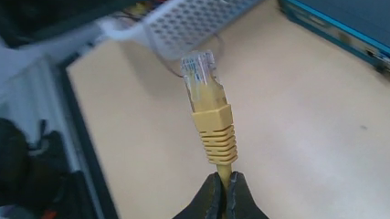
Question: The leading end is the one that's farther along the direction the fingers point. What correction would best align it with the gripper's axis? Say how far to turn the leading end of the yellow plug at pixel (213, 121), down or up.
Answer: Turn it 52° down

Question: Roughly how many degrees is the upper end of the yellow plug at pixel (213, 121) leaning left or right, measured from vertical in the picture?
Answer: 14° left

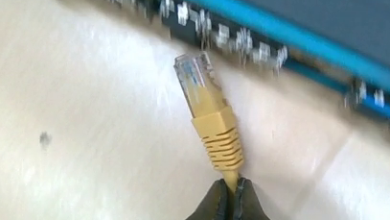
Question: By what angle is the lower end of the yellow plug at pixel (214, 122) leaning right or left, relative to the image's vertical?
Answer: 20° right

